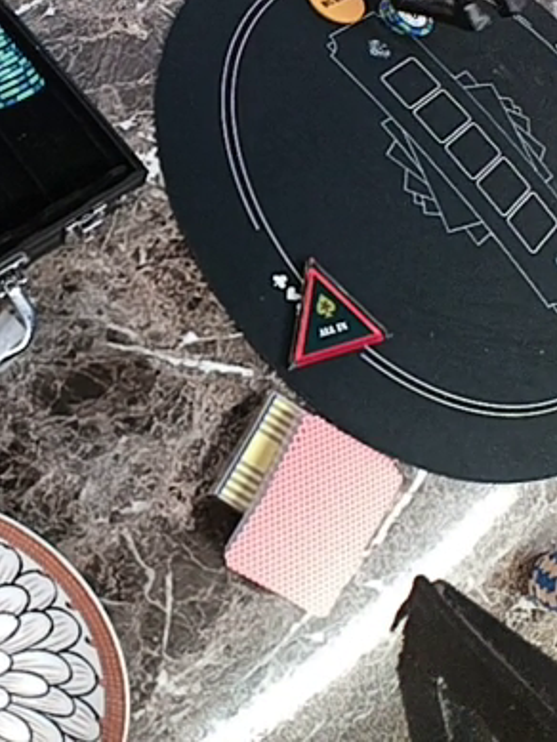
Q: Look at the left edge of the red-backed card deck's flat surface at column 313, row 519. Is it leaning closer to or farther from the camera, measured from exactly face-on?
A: closer to the camera
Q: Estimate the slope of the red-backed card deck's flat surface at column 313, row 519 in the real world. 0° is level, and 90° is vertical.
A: 1 deg
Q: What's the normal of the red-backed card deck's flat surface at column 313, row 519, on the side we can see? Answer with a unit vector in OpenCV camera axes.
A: x=0.32, y=-0.19, z=-0.93
